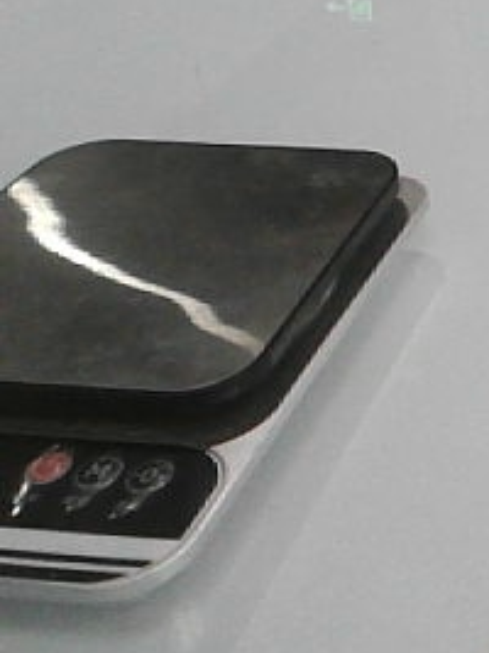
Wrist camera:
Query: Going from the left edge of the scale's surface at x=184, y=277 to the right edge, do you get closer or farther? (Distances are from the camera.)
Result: Closer.
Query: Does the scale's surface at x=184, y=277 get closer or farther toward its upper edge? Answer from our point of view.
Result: Farther.
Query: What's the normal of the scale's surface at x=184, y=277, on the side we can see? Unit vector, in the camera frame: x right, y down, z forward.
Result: (-0.21, -0.80, -0.56)
